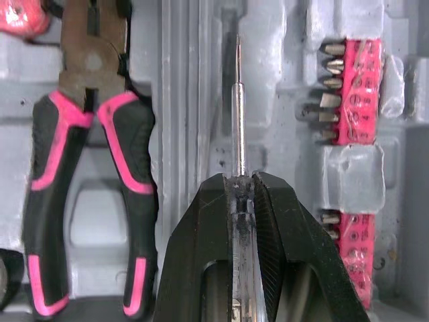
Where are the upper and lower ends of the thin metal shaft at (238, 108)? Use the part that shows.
(237, 35) and (239, 176)

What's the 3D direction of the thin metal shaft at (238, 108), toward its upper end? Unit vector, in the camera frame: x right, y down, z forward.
x=0.00, y=-0.99, z=0.14

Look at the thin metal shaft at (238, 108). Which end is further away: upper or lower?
upper

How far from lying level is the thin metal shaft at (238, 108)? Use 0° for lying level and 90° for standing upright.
10 deg

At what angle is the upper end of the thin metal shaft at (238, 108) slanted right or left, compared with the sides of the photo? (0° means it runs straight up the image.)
1 deg left

